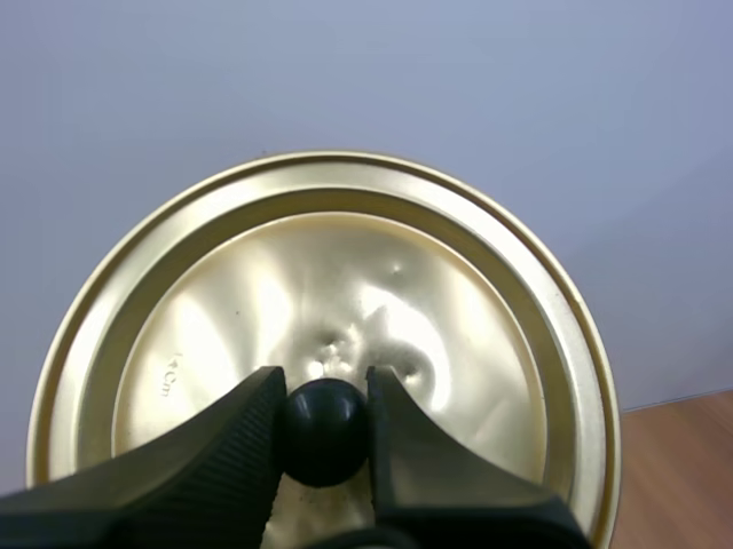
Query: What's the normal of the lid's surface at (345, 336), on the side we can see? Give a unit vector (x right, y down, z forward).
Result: (0.01, -0.18, -0.98)
